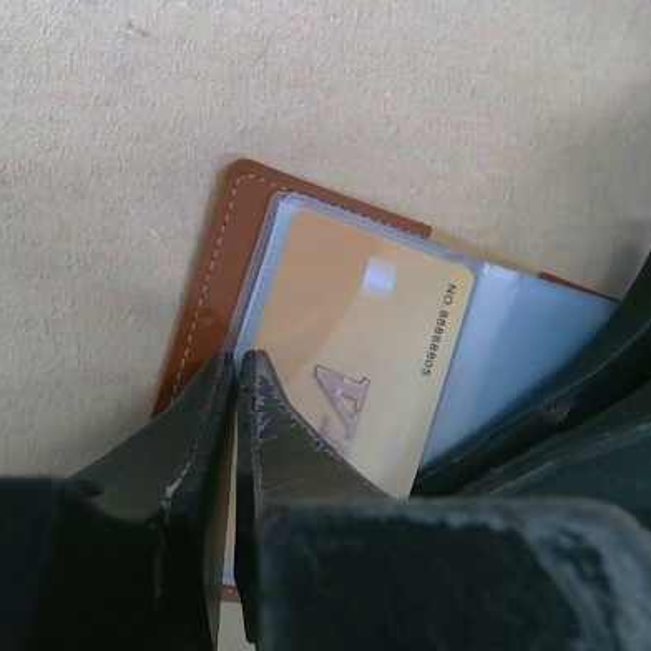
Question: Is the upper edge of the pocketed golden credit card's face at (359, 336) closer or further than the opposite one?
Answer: closer

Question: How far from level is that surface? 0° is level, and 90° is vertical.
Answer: 8 degrees

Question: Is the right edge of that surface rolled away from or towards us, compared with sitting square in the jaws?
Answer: away from us

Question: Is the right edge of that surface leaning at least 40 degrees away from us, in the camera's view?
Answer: no

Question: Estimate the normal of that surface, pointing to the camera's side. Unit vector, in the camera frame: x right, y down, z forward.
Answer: [0.36, 0.18, -0.91]

